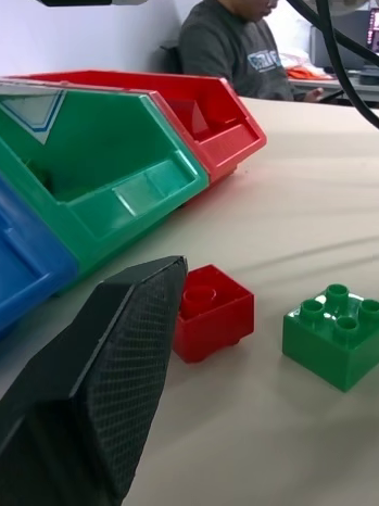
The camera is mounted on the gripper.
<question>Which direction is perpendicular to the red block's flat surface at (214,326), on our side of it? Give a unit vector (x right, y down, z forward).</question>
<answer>(0.42, 0.38, -0.83)</answer>
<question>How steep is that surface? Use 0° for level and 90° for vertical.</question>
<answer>88 degrees.</answer>
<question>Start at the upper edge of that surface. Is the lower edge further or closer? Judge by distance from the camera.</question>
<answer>Further.</answer>
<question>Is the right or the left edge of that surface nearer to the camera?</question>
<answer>Left.</answer>
